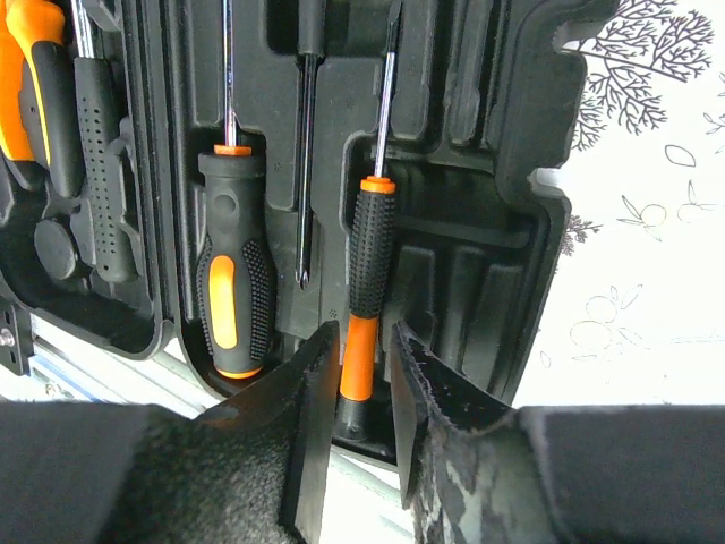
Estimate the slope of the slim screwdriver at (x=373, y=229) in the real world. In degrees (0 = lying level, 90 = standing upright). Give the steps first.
Ends: upper (x=396, y=0); lower (x=352, y=437)
Axis, lower to upper (right, down, forward): (0.09, -0.96, -0.28)
Up: (-0.45, 0.20, -0.87)
Result: 0°
